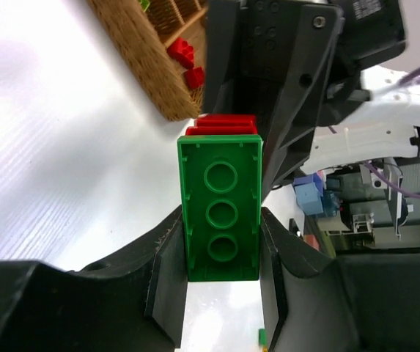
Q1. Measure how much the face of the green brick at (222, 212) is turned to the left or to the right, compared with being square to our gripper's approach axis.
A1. Left by 1°.

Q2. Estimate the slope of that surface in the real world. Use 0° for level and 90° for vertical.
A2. 69°.

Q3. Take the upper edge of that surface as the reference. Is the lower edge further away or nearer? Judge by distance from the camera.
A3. Further away.

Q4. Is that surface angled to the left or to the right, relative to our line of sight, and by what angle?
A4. Left by 3°.

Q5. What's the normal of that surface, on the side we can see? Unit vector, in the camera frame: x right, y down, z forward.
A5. [-0.10, 0.25, -0.96]

